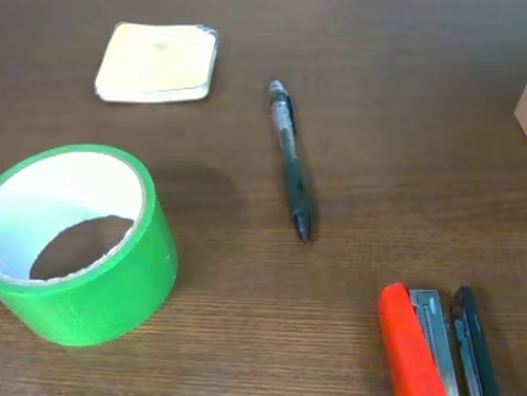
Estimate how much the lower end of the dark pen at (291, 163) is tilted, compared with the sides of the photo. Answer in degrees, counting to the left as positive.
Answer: -10
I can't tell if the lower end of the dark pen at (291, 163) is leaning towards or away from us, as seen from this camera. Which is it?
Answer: Towards.
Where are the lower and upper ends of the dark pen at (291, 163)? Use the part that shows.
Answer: (306, 241) and (276, 79)
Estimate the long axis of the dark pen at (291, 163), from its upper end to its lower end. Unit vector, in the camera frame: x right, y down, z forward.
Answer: x=0.09, y=0.73, z=-0.67
